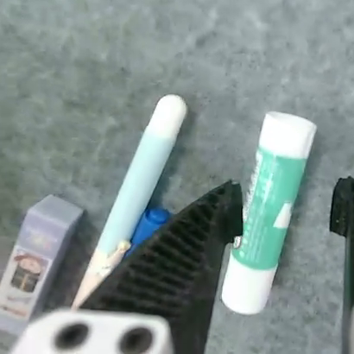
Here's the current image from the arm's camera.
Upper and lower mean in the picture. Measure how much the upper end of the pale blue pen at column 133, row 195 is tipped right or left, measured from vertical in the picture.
24° right

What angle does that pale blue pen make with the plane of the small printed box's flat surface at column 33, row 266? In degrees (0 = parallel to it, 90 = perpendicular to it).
0°

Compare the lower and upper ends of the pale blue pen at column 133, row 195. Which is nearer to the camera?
the upper end

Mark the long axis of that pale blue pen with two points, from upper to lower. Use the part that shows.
column 178, row 95 and column 82, row 309

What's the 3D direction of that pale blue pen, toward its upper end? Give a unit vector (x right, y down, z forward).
(0.38, -0.85, -0.37)

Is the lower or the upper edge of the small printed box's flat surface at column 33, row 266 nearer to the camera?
the upper edge

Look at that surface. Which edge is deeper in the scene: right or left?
the left edge

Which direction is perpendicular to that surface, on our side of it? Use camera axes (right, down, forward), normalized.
(-0.17, 0.33, -0.93)

